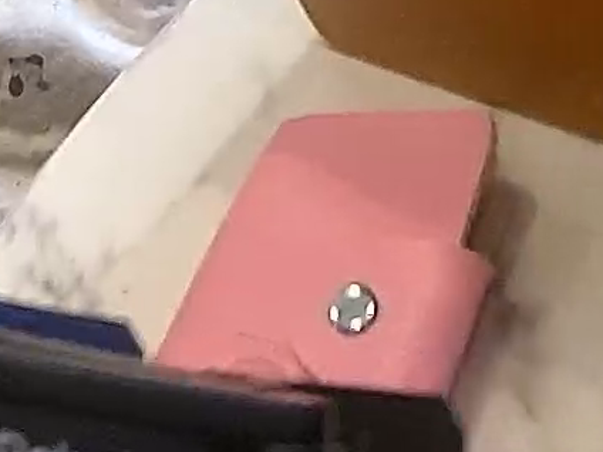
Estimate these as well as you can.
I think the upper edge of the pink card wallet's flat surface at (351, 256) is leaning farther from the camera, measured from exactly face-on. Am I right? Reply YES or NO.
YES
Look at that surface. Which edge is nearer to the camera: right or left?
The right edge.
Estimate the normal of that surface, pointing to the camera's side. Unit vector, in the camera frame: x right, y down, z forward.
(-0.46, -0.65, -0.61)
